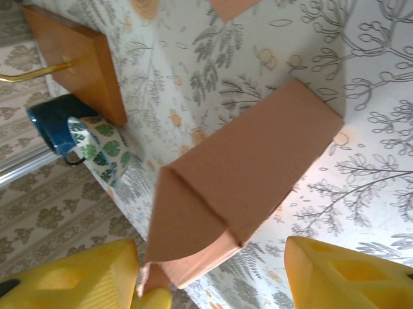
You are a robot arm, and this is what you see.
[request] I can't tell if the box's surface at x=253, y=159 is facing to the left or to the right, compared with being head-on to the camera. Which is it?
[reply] Right.
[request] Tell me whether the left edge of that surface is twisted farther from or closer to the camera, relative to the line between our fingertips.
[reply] Closer.
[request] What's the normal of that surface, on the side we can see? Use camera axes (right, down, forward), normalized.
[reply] x=0.26, y=-0.50, z=-0.82
